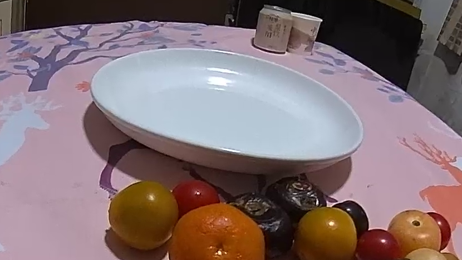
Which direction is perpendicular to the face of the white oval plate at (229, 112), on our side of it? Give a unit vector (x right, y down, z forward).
x=0.19, y=-0.86, z=-0.46
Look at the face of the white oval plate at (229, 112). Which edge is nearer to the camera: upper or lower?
Lower.
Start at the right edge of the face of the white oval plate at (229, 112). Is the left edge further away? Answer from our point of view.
No.
